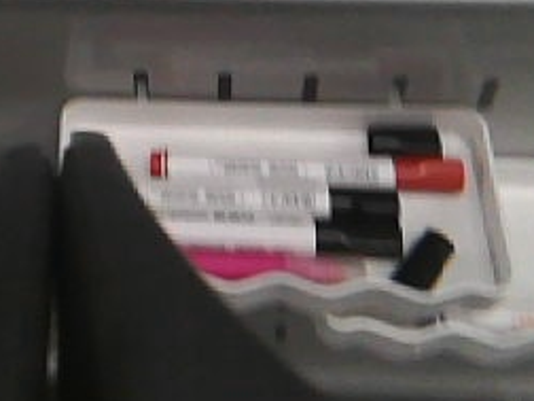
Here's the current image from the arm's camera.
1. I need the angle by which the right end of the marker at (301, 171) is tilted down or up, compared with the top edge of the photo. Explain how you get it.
Ends: right (465, 177); left (149, 165)
Result: 2 deg down
